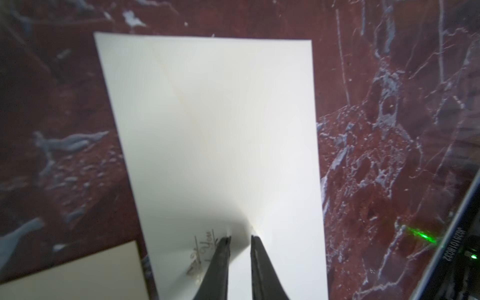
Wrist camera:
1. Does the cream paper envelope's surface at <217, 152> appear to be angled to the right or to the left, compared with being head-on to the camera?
Right.
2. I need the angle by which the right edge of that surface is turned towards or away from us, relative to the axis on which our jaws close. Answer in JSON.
{"direction": "away", "degrees": 21}
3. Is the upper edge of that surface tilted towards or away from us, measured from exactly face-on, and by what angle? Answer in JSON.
{"direction": "towards", "degrees": 7}
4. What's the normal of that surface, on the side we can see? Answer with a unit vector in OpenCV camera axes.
x=0.37, y=0.10, z=-0.92
